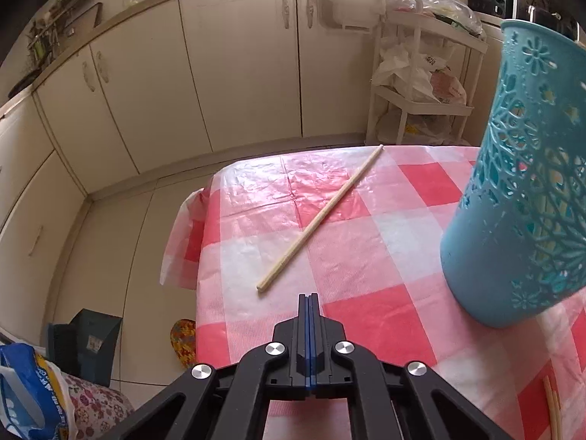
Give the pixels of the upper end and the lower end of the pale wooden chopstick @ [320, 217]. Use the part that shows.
[382, 145] and [258, 291]
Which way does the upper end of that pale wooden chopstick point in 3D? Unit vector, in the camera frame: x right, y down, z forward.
x=0.59, y=-0.63, z=0.51
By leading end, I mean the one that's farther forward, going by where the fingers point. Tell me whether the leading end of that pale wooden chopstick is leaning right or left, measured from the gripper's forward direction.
Right
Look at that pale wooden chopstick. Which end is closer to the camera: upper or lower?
Lower
